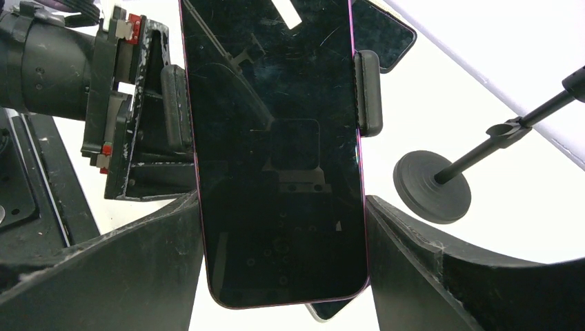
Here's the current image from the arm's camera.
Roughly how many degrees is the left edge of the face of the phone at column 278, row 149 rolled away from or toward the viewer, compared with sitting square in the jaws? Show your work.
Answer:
Normal (right, down, forward): x=0.08, y=0.06, z=-1.00
Line between the fingertips: x=1.00, y=0.01, z=0.01
Result: 4 degrees toward
